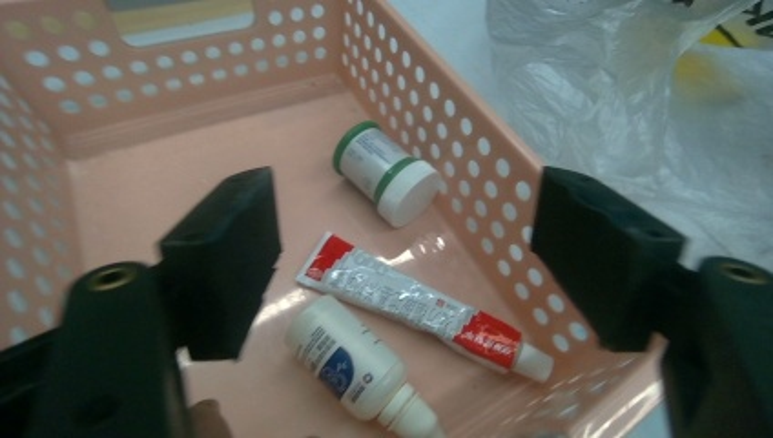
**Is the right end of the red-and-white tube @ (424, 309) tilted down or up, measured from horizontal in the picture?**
down

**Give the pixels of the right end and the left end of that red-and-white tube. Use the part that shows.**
(551, 371) and (310, 252)

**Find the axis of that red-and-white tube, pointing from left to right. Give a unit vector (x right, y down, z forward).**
(0.88, 0.39, -0.25)

